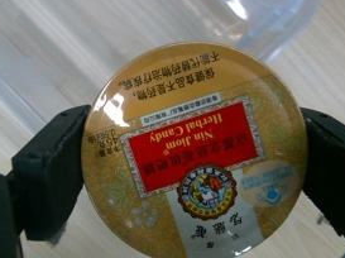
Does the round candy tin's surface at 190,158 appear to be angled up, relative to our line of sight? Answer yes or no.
no
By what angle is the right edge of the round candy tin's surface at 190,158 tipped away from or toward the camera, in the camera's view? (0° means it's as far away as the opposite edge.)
6° away
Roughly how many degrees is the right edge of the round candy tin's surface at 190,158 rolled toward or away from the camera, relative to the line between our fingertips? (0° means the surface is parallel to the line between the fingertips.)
1° away
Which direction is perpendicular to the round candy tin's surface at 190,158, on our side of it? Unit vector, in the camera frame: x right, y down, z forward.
[0.04, 0.16, -0.99]
